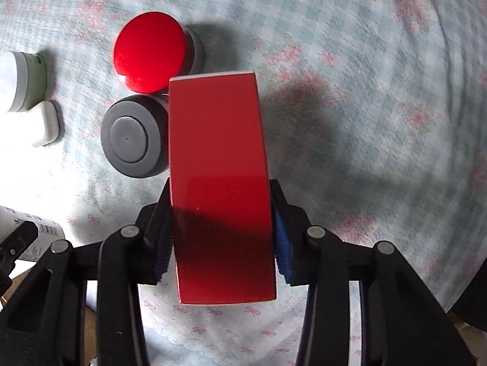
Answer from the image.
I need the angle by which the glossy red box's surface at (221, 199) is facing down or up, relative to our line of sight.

down by 4°

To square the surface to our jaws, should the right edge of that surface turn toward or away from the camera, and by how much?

turn it away from the camera by 3°

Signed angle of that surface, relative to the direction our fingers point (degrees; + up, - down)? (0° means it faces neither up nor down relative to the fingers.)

28

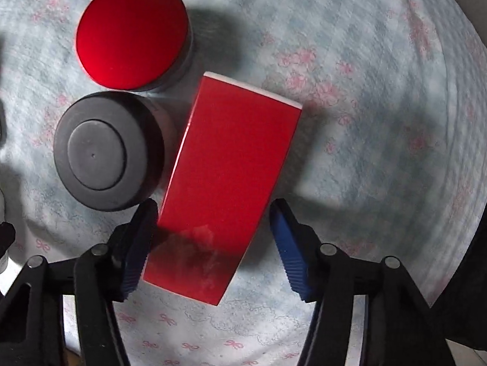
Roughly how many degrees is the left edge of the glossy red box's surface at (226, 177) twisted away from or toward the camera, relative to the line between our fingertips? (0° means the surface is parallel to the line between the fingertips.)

away by 3°

